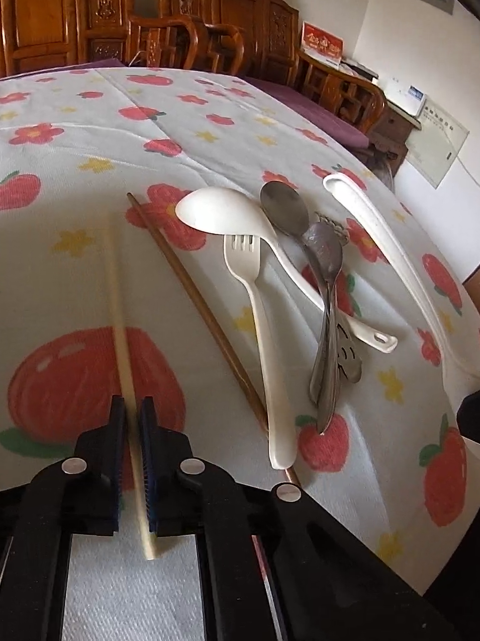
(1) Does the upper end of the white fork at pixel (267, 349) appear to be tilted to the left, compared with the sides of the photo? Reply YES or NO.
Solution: YES
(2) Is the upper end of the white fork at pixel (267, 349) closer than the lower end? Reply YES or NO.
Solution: NO
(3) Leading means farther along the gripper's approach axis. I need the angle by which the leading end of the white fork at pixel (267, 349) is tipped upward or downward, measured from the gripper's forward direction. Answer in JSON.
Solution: {"direction": "up", "degrees": 40}
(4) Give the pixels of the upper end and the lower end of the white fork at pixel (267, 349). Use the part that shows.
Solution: (234, 232) and (286, 468)
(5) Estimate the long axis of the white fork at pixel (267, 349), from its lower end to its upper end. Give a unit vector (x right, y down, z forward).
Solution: (-0.17, -0.81, 0.57)
